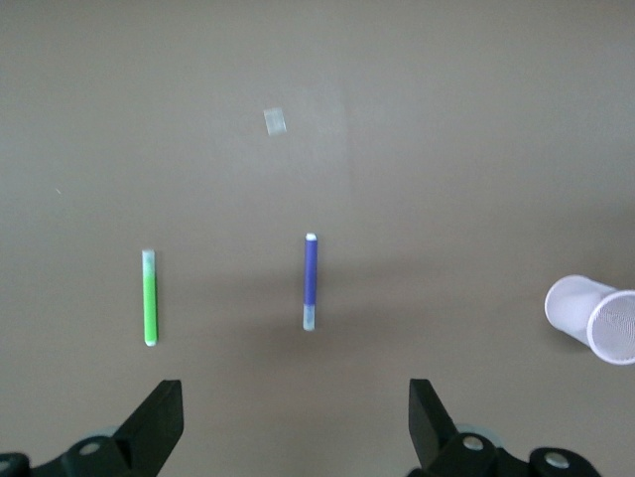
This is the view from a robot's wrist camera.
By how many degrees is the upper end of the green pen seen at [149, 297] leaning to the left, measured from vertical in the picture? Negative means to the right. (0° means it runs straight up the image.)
1
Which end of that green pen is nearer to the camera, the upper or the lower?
The upper end
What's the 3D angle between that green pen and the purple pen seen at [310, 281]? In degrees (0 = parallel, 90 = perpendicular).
4 degrees
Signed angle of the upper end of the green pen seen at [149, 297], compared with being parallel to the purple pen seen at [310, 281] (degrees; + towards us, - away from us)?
-4
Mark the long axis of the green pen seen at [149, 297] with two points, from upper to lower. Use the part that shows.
[148, 249] and [150, 346]
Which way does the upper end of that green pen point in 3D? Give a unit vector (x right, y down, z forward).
x=0.02, y=-1.00, z=-0.09
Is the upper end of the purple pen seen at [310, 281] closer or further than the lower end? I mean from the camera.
Closer
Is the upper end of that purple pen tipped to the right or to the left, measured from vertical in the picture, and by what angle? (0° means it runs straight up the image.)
3 degrees to the right
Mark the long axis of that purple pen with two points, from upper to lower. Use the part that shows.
[312, 233] and [307, 330]
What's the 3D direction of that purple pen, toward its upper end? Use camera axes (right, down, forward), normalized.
x=0.05, y=-0.99, z=-0.14
